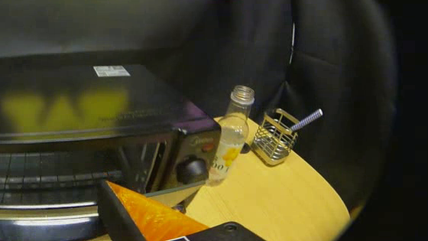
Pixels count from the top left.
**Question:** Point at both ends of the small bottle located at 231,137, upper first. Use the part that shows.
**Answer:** 244,86 and 212,186

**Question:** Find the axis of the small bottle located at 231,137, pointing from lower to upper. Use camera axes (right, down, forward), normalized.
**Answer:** x=0.22, y=-0.94, z=-0.27

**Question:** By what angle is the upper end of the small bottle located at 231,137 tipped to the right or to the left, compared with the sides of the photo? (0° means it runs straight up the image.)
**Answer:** right by 18 degrees

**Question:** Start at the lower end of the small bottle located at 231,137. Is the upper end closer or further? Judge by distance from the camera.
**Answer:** closer

